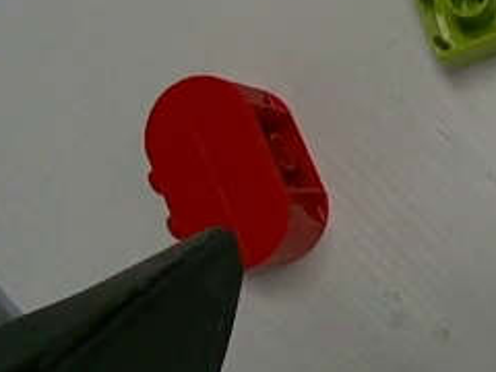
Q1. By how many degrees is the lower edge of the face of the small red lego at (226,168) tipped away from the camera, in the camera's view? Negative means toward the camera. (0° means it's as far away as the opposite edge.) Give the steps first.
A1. Normal (right, down, forward): x=-0.47, y=0.01, z=-0.88
Result: -1

